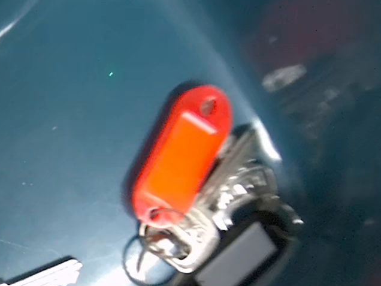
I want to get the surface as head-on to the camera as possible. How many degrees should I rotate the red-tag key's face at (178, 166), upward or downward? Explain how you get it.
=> Normal (right, down, forward): [0.57, 0.03, -0.82]
Result: Turn it upward by 5°
